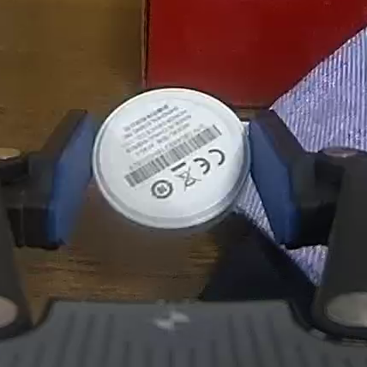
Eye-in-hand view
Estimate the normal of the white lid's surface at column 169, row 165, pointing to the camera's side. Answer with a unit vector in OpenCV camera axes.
x=-0.02, y=-0.30, z=-0.95
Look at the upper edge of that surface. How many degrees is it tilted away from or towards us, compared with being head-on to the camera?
Away by 19°.
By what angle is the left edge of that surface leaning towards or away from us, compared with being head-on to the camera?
Away by 3°.
